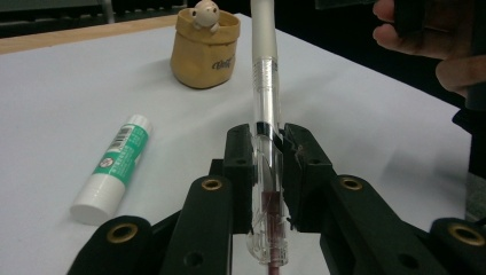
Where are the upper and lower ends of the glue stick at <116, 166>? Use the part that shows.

<141, 115> and <86, 224>

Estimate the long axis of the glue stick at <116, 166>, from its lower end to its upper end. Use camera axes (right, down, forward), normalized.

[0.01, -0.68, 0.74]

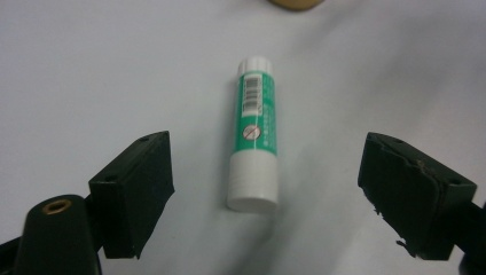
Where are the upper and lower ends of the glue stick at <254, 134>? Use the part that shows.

<254, 56> and <255, 212>

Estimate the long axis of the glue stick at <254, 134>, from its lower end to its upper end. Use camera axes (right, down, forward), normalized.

[0.02, -0.86, 0.51]

